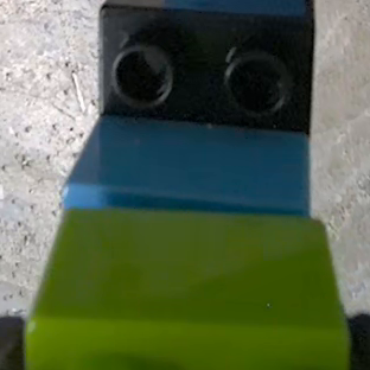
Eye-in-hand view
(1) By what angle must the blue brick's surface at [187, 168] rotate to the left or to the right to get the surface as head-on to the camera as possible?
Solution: turn it 2 degrees to the left
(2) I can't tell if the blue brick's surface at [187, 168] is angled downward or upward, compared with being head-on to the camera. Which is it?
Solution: upward
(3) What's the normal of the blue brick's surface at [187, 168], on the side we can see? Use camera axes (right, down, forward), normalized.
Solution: x=0.02, y=-0.86, z=-0.51
